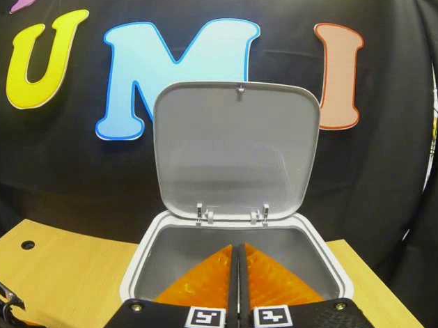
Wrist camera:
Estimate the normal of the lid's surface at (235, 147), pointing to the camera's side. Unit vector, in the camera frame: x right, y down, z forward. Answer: (-0.03, 0.42, -0.91)
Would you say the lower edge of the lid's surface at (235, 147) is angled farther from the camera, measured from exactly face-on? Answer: yep
